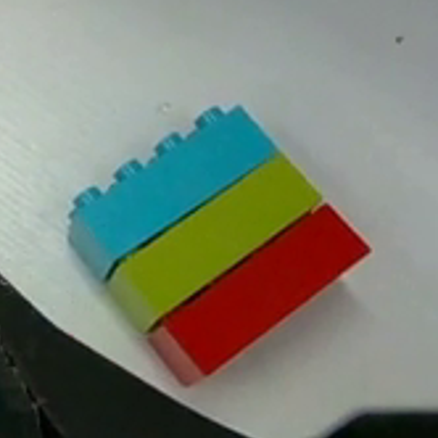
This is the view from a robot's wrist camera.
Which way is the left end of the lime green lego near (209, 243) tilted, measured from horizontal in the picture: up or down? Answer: down
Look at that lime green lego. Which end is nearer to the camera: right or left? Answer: left
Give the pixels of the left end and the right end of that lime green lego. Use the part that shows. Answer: (120, 308) and (301, 175)
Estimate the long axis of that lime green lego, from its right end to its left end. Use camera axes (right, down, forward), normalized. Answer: x=-0.74, y=0.58, z=-0.34
